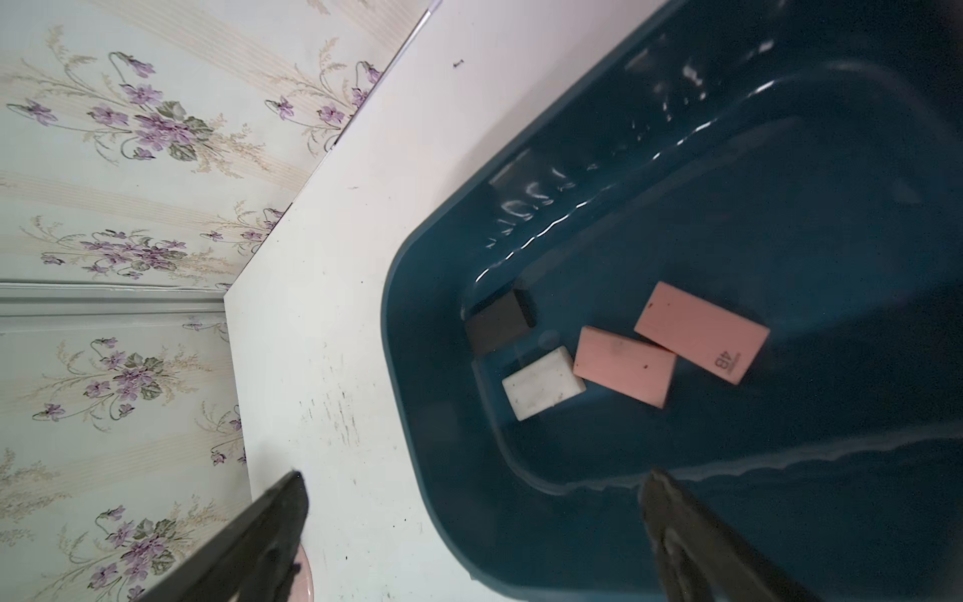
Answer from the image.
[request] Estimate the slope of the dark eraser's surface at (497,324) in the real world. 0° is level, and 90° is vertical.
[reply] 2 degrees.
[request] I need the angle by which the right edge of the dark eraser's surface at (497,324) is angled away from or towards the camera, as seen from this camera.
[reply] Towards by 35 degrees.
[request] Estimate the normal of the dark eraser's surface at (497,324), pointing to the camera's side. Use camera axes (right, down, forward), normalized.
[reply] [-0.60, 0.03, -0.80]
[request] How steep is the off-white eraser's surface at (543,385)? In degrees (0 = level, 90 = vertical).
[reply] 1 degree.
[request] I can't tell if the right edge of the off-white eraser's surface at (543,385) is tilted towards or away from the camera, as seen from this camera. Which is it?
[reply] Towards.
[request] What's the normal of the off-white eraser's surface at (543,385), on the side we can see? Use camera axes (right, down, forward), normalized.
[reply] [-0.59, 0.00, -0.81]
